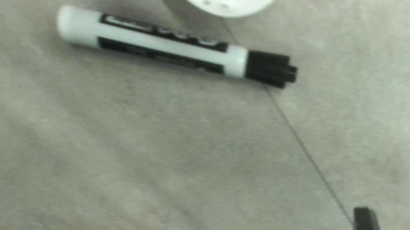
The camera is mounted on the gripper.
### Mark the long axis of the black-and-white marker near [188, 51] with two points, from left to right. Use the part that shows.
[57, 21] and [296, 75]

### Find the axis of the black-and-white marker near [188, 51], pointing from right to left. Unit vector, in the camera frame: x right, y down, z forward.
x=-0.97, y=-0.17, z=0.16

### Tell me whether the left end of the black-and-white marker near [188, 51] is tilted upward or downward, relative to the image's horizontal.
upward

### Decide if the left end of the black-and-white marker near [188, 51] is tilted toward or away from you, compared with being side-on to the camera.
away from me

